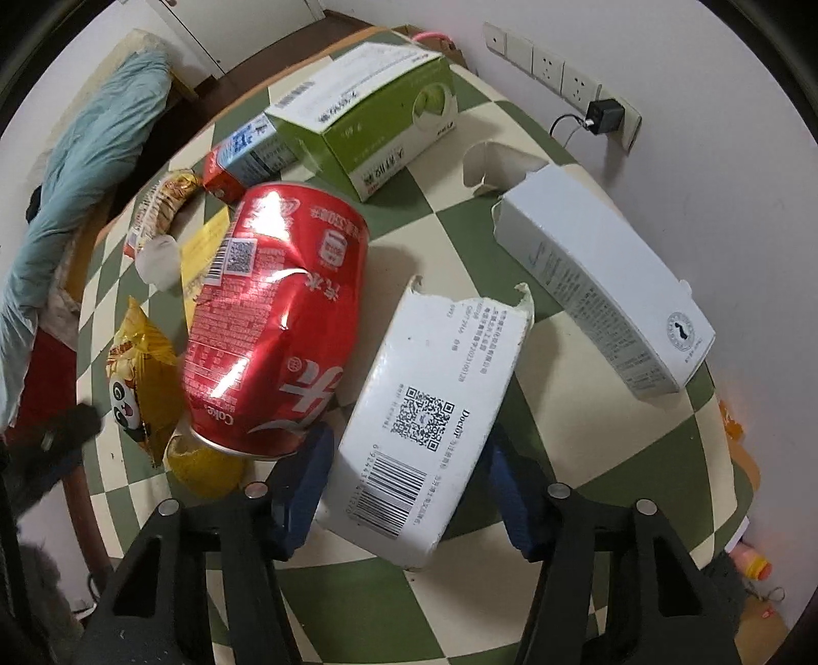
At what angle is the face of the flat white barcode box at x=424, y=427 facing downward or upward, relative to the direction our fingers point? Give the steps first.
Normal (right, down, forward): [-0.17, -0.30, -0.94]
Fingers: [-0.01, -0.21, 0.98]
Result: 30 degrees up
